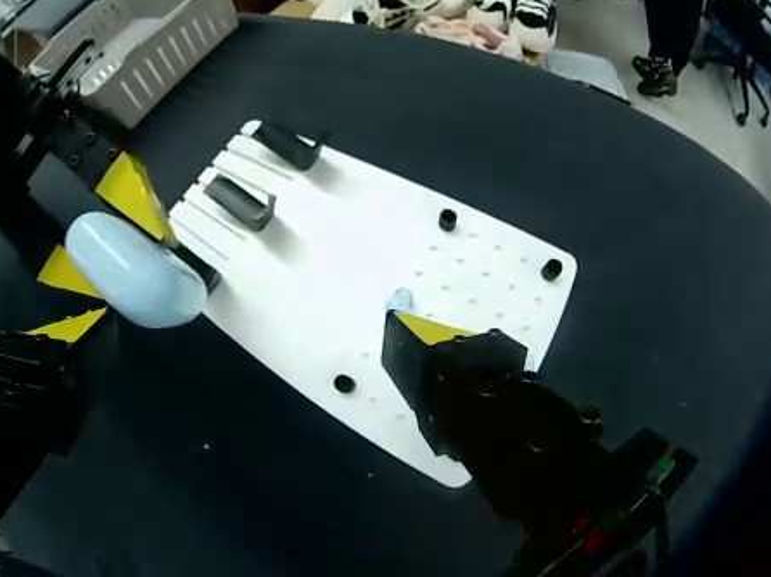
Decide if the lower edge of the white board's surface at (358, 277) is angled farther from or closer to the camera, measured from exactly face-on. closer
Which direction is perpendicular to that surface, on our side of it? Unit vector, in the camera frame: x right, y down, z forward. (-0.04, -0.30, -0.95)
